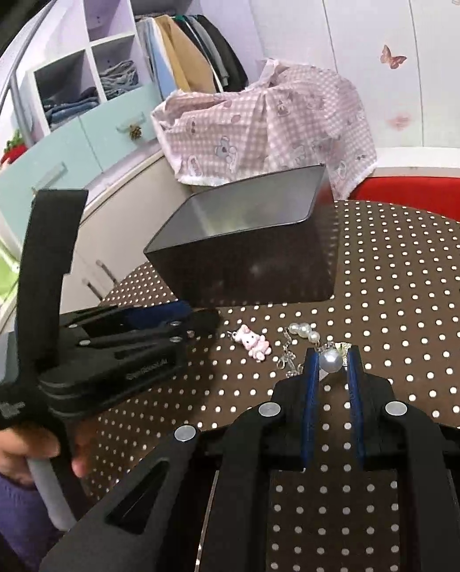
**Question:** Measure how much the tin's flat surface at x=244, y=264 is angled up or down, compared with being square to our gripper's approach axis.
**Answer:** 34° down

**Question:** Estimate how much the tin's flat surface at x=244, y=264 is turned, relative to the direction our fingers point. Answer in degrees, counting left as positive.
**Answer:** 6

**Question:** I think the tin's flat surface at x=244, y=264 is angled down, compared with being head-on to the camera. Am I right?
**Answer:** yes

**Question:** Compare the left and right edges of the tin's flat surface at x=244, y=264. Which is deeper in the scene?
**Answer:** left

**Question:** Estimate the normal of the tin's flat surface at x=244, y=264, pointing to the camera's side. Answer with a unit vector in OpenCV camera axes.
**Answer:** (-0.32, 0.73, -0.61)

